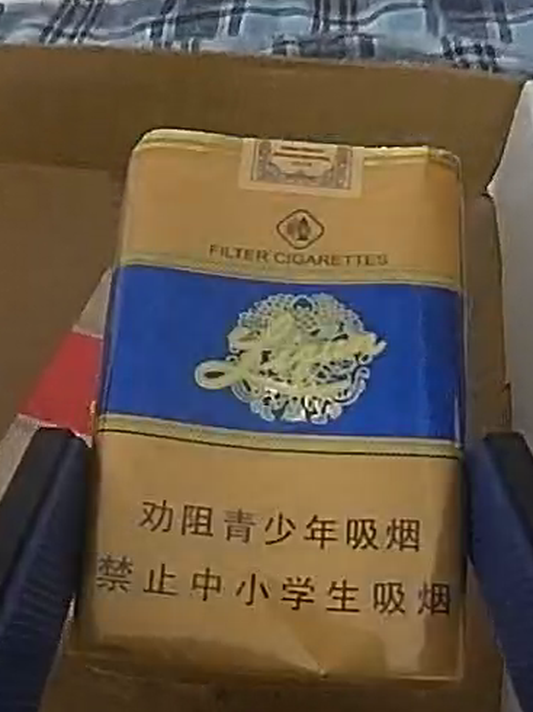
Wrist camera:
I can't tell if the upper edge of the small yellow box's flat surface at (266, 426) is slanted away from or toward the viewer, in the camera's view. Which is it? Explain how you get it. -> Normal (right, down, forward): x=0.01, y=-0.40, z=-0.92
Result: away from the viewer
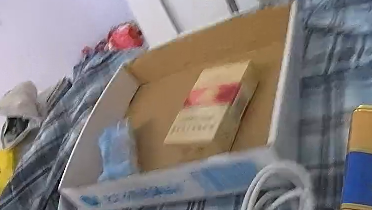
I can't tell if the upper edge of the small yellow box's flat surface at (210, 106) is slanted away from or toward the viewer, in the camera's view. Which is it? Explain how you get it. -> Normal (right, down, forward): x=-0.54, y=-0.69, z=-0.49
Result: away from the viewer
